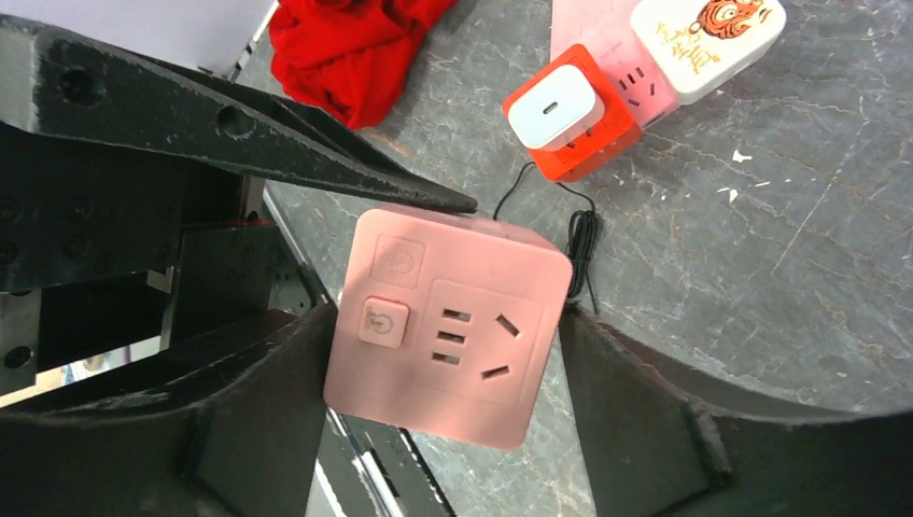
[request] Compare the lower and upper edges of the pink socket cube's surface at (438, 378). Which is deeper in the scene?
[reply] lower
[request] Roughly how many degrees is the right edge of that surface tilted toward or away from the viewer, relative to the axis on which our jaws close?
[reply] toward by 4°
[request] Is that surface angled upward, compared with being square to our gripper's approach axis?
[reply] yes
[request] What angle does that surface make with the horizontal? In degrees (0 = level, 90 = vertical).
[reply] 29°
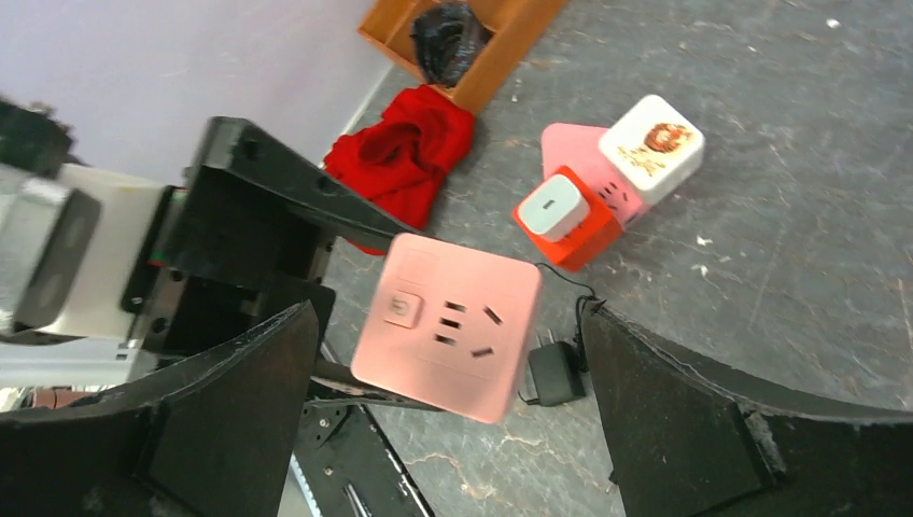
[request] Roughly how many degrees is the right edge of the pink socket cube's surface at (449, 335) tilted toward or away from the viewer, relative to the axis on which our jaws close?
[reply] toward by 10°
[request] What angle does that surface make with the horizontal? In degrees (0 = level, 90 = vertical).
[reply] 24°
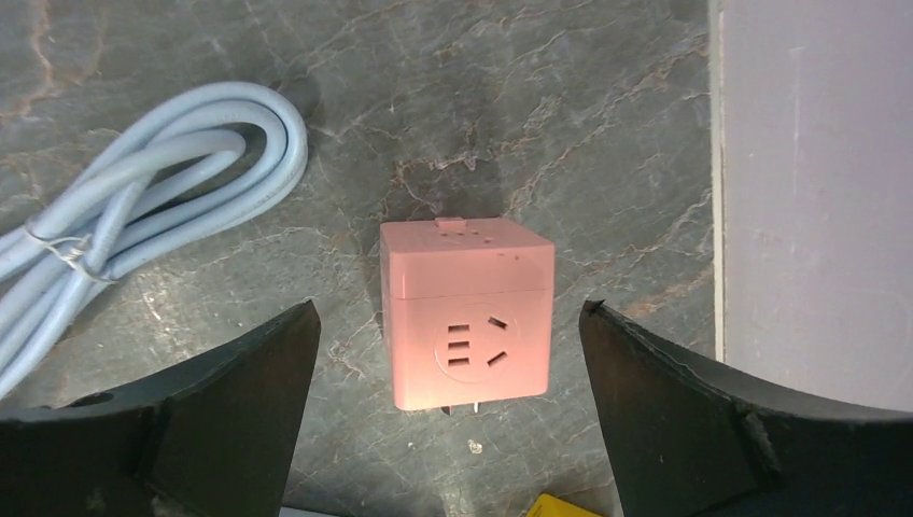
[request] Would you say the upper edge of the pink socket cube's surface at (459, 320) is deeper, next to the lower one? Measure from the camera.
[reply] no
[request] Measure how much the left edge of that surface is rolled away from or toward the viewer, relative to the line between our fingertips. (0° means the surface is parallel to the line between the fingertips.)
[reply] toward by 11°
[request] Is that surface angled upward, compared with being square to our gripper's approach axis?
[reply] yes
